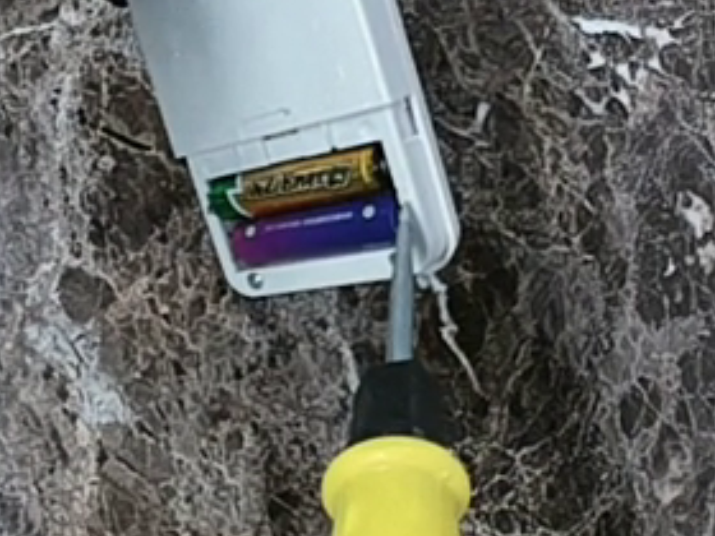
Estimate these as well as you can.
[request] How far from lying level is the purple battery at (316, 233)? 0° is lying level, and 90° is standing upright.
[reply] 40°
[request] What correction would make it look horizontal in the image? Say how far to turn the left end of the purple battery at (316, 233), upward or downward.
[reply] Turn it up by 10°
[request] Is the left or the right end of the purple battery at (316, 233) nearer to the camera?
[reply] Right
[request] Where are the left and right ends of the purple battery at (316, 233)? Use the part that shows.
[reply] (232, 248) and (399, 219)
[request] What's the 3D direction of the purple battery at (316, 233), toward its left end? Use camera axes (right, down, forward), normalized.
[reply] (-0.86, 0.13, 0.50)
